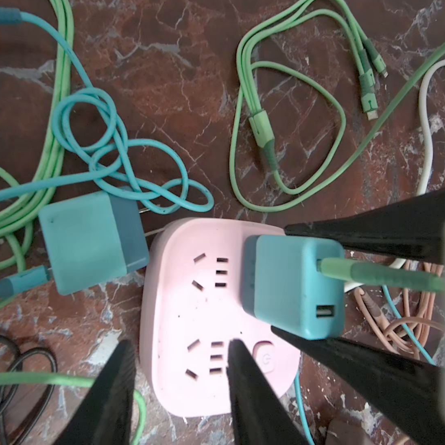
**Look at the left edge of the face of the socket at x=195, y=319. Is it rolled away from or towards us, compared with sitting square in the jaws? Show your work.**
Normal (right, down, forward): x=0.49, y=-0.01, z=-0.87
Line between the fingertips: x=0.99, y=-0.01, z=0.15
Result: Towards

